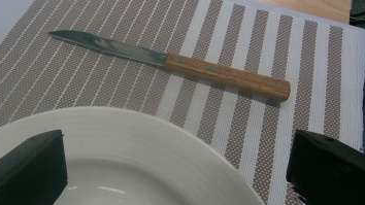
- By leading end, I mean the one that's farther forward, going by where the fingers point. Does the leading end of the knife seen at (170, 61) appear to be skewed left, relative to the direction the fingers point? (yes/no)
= yes
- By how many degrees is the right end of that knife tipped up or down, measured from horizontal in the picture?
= down by 15 deg
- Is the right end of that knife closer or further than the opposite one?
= closer
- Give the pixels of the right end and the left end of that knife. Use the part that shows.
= (289, 92) and (49, 30)
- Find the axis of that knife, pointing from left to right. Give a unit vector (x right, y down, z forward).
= (0.95, 0.29, -0.11)
